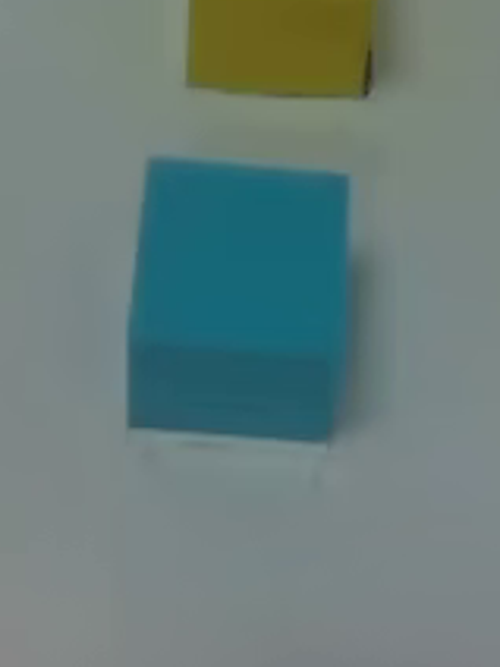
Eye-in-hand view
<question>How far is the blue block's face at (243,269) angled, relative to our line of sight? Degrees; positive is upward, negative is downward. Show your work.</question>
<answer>Normal (right, down, forward): (0.08, -0.46, -0.89)
Result: 29</answer>
